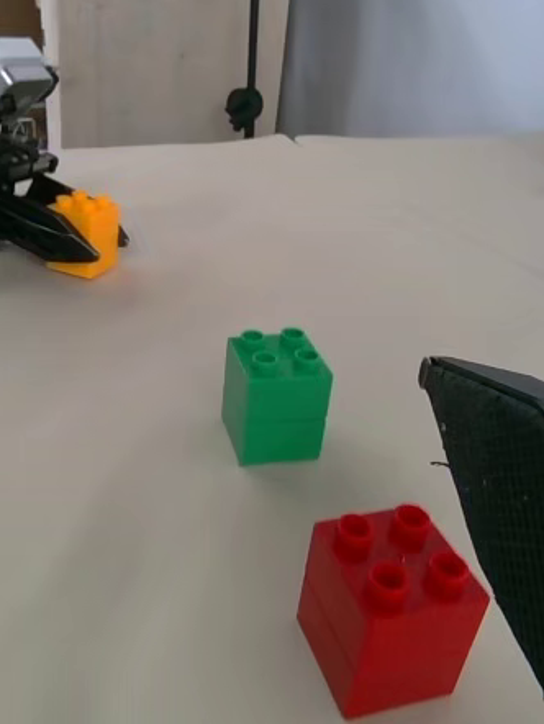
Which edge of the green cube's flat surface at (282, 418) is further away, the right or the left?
the right edge
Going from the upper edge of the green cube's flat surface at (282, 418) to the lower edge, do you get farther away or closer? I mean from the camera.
farther away
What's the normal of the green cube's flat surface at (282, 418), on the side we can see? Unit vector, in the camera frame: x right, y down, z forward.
(0.27, 0.51, -0.82)
